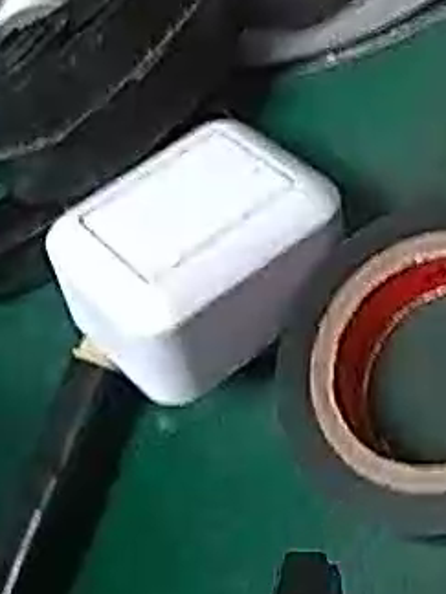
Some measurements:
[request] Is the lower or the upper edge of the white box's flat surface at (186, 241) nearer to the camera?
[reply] the lower edge
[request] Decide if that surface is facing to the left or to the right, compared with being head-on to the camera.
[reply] to the left
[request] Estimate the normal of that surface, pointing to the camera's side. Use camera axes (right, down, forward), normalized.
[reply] x=-0.24, y=-0.55, z=-0.80
